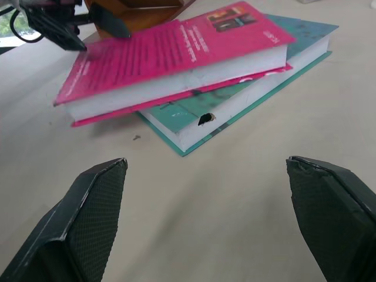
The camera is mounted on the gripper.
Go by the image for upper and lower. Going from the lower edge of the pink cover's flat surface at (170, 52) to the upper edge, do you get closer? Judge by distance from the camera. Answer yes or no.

no

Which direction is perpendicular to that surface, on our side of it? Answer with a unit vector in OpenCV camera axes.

[-0.21, -0.69, -0.69]

